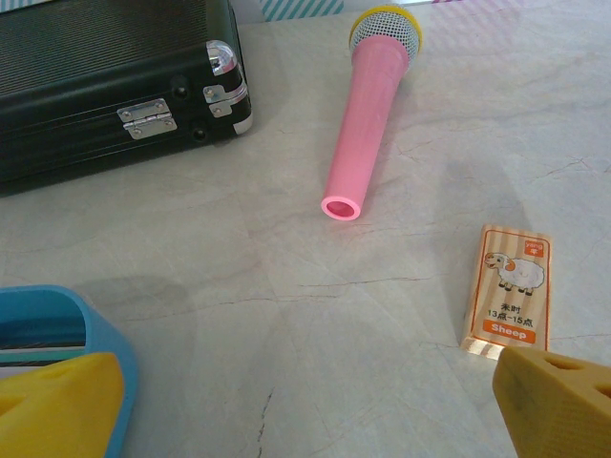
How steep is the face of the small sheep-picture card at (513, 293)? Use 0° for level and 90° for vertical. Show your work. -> Normal (right, down, forward): (-0.20, -0.63, -0.75)
Up: (-0.15, -0.63, -0.77)
Result: 3°
